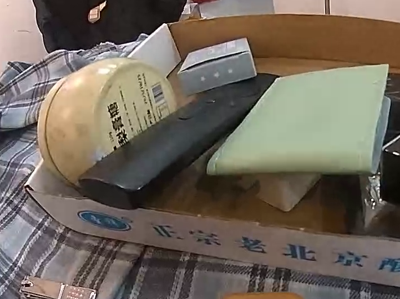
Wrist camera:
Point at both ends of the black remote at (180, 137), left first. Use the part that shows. (90, 207) and (275, 76)
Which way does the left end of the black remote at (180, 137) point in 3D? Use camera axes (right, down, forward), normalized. [-0.56, 0.45, -0.70]
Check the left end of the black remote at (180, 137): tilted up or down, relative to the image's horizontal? Down.
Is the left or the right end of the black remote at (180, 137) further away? The right end.
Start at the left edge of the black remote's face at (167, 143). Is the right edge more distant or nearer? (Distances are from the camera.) Nearer.
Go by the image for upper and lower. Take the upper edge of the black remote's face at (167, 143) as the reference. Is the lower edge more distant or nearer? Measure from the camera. Nearer.
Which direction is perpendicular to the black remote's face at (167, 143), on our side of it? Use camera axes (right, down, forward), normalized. [-0.11, -0.88, -0.47]
